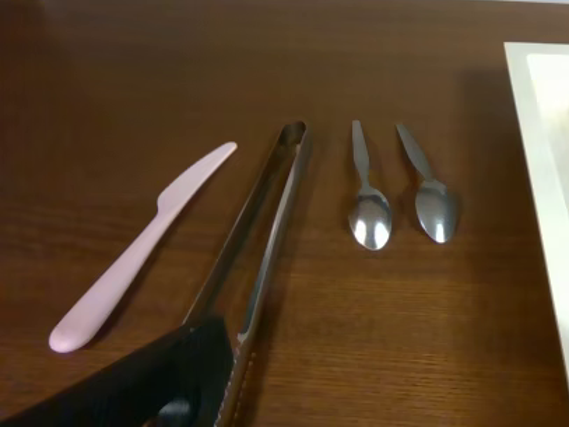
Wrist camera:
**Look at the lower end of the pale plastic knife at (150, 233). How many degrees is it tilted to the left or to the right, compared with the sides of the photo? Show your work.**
Ends: lower (58, 352); upper (224, 137)
Result: 38° to the left.

